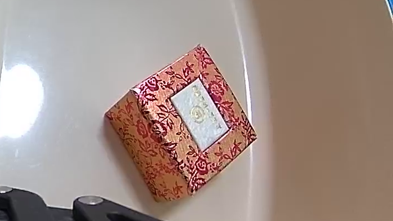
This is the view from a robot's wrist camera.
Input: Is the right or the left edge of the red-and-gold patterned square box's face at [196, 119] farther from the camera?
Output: Right
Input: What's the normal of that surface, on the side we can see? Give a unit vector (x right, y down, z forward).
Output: (0.52, -0.26, -0.81)
